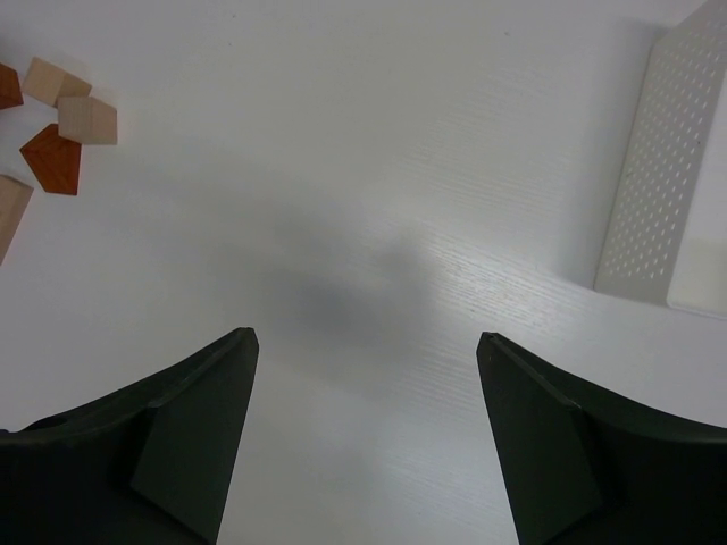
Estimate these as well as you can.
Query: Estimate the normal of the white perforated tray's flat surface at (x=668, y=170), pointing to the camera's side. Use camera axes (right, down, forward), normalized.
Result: [-0.97, -0.22, 0.06]
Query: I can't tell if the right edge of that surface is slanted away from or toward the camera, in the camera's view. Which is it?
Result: toward
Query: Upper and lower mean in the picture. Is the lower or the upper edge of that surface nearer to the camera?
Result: lower
